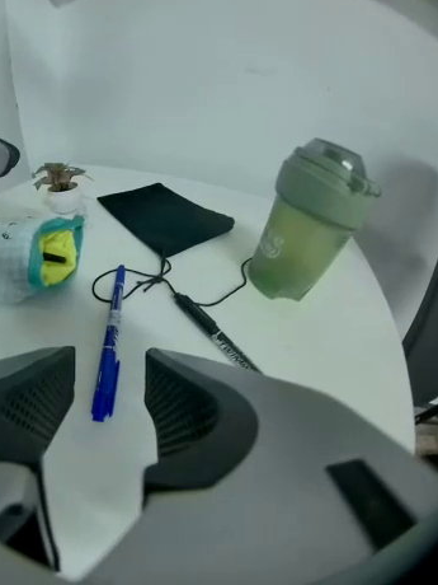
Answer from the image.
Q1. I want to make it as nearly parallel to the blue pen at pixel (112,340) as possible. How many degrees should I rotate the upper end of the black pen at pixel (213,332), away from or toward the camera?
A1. turn it away from the camera by 21 deg

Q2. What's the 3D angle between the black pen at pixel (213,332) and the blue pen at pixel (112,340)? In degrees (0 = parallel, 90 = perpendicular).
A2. 36 deg

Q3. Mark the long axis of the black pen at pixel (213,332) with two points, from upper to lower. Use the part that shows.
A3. (174,292) and (255,375)

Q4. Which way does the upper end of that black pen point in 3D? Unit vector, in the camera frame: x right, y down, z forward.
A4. [-0.74, -0.65, 0.19]

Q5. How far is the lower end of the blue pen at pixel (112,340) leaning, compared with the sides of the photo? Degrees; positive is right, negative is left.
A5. -7

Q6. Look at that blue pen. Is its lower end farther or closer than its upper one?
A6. closer

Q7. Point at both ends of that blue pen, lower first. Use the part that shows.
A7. (101,422) and (120,266)

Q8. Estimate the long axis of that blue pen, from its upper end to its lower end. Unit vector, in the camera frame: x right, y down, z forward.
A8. [0.26, 0.77, -0.58]

